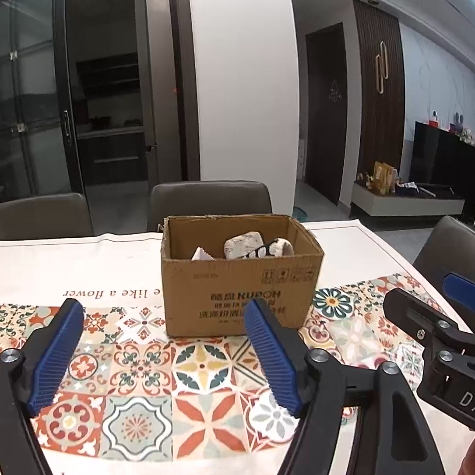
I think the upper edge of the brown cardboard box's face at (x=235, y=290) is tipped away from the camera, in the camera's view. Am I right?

no

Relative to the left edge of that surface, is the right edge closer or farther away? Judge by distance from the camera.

farther away

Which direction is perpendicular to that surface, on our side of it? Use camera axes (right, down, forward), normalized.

[0.17, 0.47, -0.87]

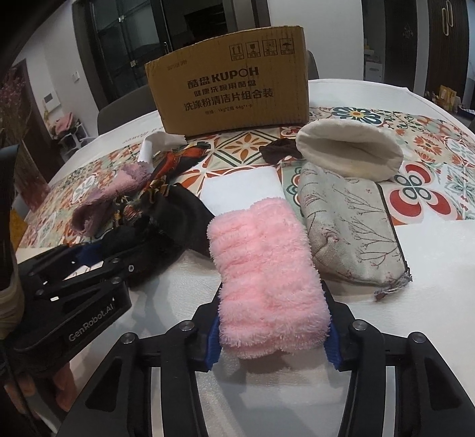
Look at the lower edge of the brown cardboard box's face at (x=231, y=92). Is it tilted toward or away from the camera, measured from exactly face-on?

away from the camera

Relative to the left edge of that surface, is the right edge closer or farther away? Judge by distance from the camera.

closer

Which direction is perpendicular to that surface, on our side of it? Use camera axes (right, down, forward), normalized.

[-0.18, 0.75, -0.64]

